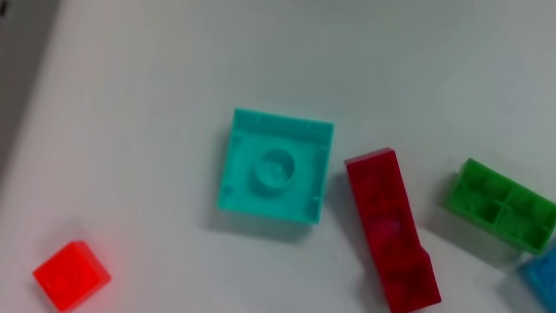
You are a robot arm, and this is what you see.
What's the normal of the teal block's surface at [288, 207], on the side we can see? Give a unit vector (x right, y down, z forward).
(-0.14, -0.17, -0.97)
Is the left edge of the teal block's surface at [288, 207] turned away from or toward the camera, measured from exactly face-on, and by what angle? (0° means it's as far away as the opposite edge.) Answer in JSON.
{"direction": "away", "degrees": 7}
